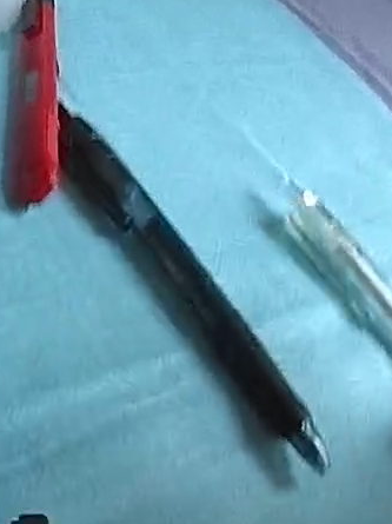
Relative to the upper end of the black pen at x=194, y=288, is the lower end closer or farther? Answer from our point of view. closer
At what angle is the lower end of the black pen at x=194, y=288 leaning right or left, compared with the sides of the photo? right by 37°
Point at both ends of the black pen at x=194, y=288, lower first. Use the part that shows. x=323, y=470 and x=53, y=114
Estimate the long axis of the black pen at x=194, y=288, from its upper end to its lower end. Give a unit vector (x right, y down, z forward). [0.57, 0.72, -0.40]
